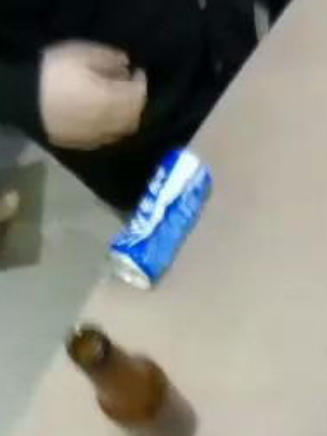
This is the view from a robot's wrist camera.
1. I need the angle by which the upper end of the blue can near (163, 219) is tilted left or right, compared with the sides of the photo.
29 degrees right
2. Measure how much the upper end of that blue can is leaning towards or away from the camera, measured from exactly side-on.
22 degrees away
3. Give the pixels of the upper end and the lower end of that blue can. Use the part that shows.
(199, 156) and (127, 283)
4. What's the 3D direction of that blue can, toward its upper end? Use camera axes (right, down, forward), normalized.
x=0.45, y=-0.81, z=0.37
